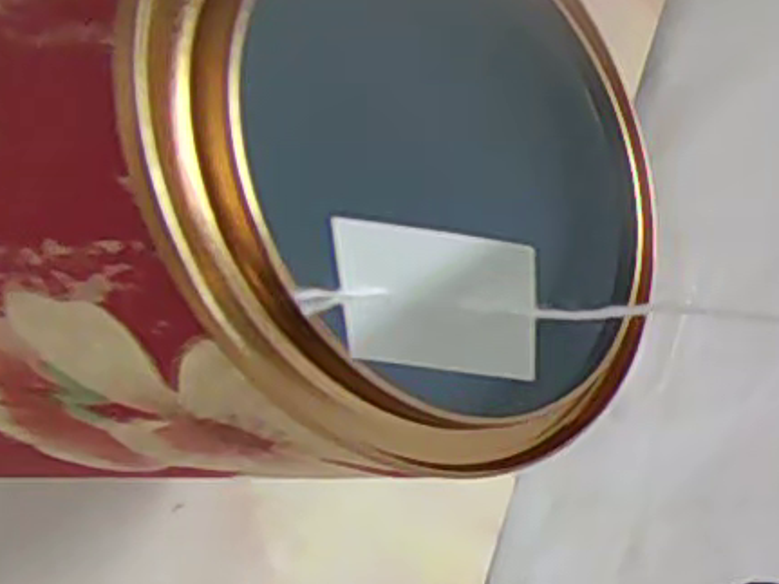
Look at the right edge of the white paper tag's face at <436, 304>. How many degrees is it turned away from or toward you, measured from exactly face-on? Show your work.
Normal (right, down, forward): [0.73, -0.11, -0.67]
Result: Away by 49°.

